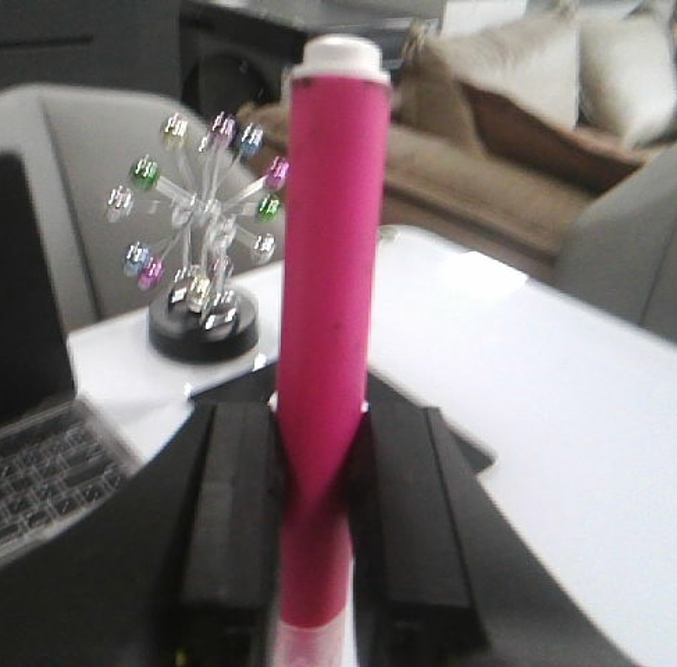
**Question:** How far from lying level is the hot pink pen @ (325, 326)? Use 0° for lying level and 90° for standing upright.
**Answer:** 77°

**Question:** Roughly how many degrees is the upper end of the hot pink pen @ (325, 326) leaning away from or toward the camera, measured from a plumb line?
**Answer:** 13° away from the camera

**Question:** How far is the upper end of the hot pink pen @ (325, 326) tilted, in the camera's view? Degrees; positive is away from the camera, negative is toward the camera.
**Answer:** -23

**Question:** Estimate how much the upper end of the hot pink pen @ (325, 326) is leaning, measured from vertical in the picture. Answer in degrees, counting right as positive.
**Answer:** 4

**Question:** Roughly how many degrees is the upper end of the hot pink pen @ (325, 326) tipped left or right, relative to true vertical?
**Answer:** 3° left

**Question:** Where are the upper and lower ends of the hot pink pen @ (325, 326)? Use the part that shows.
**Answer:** (346, 35) and (305, 627)

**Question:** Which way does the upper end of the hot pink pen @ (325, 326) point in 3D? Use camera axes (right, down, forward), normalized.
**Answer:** [0.07, -0.94, -0.34]

